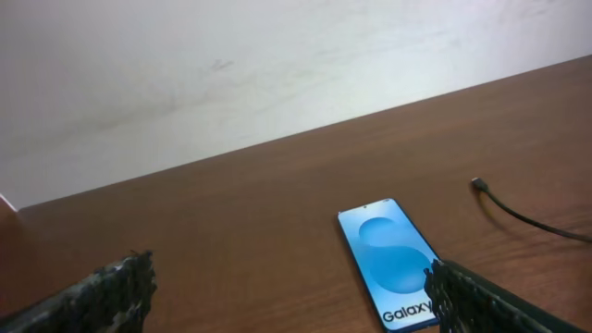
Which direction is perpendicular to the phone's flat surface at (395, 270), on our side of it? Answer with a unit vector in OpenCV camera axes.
[-0.25, -0.84, -0.48]

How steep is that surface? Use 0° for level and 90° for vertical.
0 degrees

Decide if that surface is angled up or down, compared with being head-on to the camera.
up

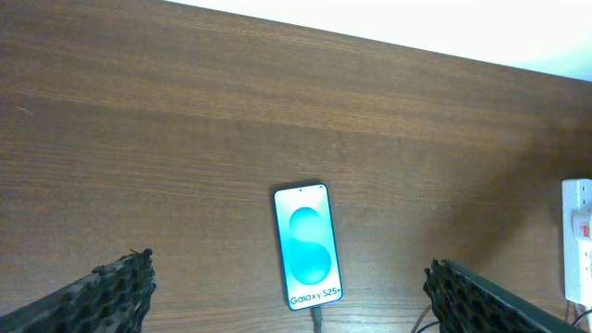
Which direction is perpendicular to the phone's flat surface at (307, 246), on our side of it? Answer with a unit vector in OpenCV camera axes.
[0.23, -0.08, -0.97]

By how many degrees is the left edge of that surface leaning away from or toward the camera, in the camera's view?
16 degrees toward the camera

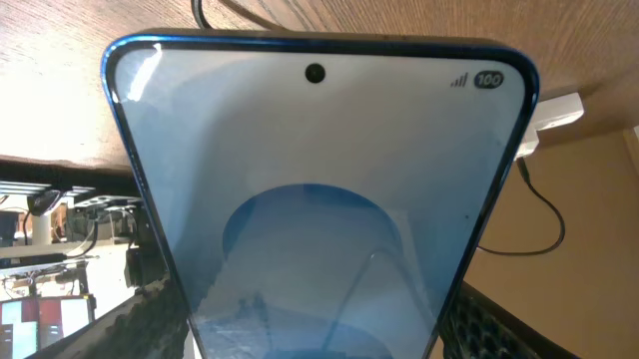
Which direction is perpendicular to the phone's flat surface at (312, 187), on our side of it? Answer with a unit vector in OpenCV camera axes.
[-0.06, 0.54, -0.84]

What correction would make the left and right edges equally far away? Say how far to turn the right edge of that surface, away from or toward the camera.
turn it 6 degrees away from the camera

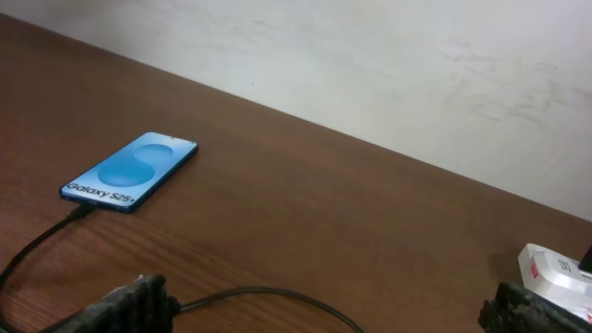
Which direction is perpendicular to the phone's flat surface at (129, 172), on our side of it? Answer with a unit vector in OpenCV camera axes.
[0.16, -0.85, -0.50]

